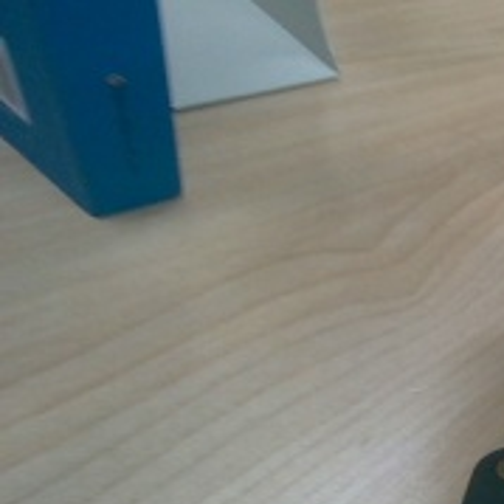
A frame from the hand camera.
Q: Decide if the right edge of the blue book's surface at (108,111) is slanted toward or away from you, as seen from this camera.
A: away from me
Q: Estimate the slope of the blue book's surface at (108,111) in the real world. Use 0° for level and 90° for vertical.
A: 90°
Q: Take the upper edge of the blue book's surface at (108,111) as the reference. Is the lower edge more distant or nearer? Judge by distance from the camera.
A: more distant
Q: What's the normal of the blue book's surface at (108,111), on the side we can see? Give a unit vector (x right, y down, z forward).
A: (0.52, 0.62, -0.59)
